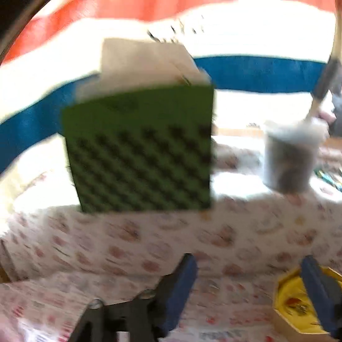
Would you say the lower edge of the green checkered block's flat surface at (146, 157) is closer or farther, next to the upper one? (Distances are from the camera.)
farther
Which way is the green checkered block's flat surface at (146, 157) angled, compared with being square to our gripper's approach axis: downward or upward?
downward
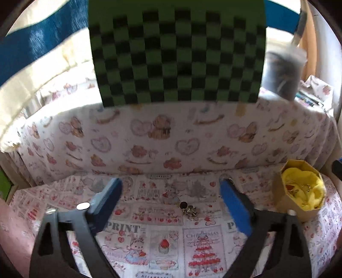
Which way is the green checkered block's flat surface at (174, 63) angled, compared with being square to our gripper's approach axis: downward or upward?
downward
